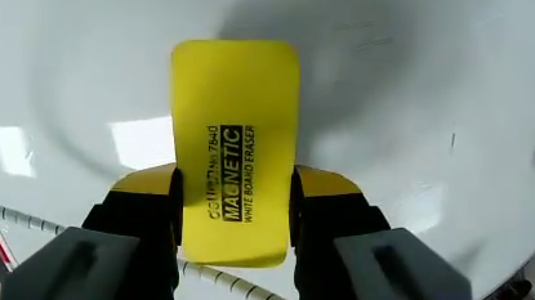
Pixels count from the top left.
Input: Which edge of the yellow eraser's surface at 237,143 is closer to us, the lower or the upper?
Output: the upper edge
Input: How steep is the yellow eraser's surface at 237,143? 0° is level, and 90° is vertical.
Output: 4°
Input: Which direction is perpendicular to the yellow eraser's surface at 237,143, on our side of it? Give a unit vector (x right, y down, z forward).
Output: [0.08, 0.29, -0.95]
